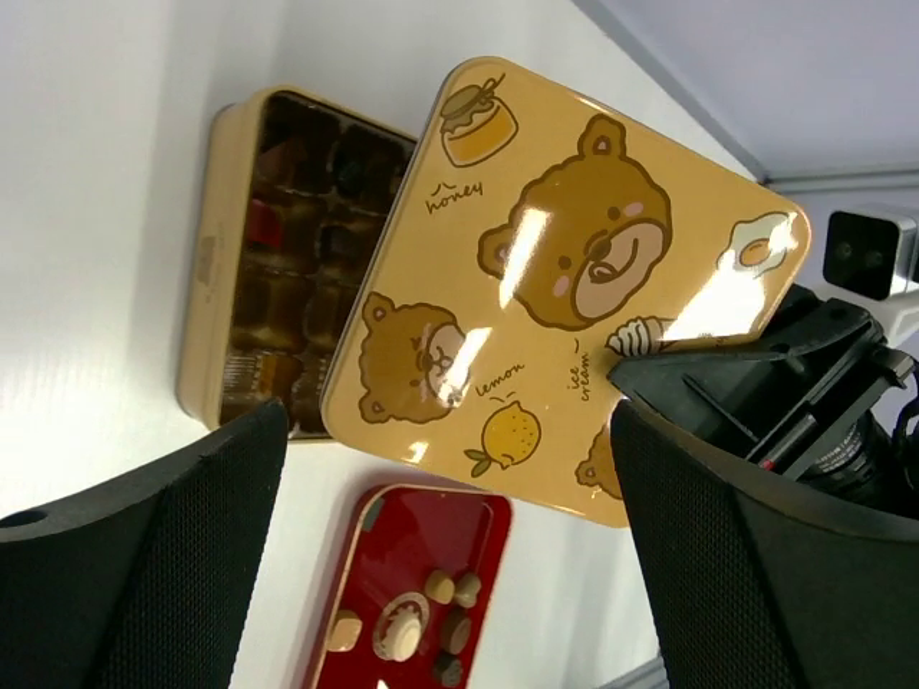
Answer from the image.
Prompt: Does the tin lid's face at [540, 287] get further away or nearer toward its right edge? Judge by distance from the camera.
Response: Further away

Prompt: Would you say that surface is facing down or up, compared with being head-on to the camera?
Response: Down

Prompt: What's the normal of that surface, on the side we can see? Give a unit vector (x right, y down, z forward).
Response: x=0.09, y=0.28, z=-0.96

